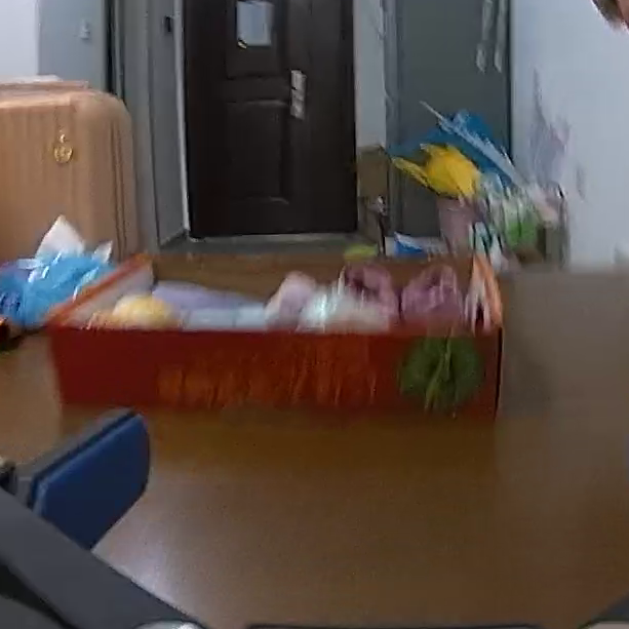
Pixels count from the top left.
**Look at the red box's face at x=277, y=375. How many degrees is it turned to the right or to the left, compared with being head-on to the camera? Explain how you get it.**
Normal (right, down, forward): x=-0.14, y=0.32, z=-0.94
Result: Left by 11°.

